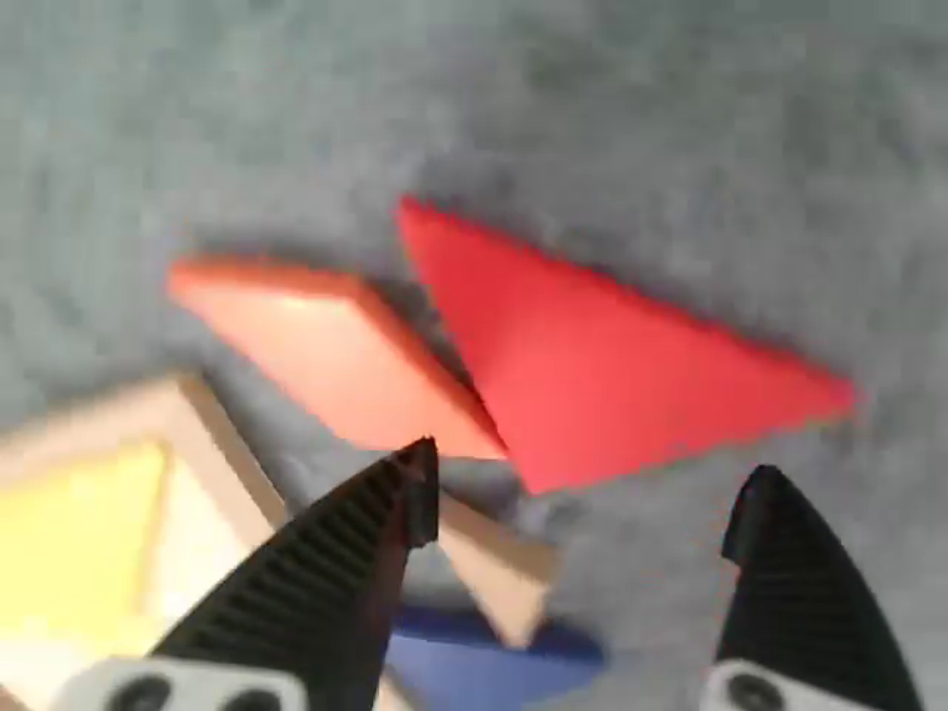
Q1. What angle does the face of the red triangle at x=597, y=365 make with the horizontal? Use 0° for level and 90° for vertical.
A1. 2 deg

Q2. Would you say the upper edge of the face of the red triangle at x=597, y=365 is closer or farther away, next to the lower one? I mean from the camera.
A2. closer

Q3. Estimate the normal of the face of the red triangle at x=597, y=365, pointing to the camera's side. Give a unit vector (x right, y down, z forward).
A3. x=-0.08, y=0.48, z=-0.88

